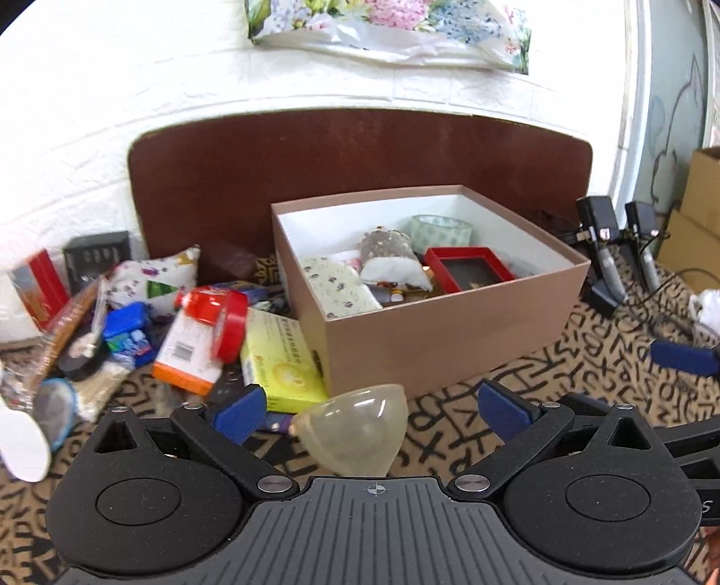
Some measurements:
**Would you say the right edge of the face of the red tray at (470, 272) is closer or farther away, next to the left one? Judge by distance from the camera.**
Farther away.

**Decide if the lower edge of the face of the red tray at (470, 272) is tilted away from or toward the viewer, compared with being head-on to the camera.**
Toward.

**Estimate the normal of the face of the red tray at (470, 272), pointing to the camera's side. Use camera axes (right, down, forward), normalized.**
x=0.21, y=-0.69, z=-0.69

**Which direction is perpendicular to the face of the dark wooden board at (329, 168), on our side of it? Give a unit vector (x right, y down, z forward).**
x=0.33, y=0.47, z=-0.82

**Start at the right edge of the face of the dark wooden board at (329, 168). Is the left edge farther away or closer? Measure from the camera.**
Closer.

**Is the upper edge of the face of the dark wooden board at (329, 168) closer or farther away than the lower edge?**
Closer.

